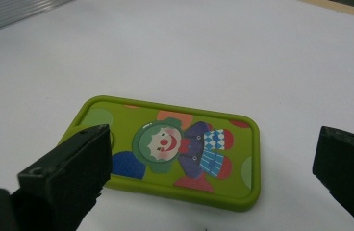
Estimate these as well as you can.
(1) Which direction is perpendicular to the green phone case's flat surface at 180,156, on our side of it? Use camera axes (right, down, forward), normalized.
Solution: x=-0.04, y=-0.61, z=-0.79
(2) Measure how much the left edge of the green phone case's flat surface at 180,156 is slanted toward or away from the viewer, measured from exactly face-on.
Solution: away from the viewer by 2°
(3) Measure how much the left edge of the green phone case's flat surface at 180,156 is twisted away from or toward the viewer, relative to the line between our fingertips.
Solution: toward the viewer by 1°
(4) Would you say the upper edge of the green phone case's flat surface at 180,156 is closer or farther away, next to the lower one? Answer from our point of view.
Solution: farther away
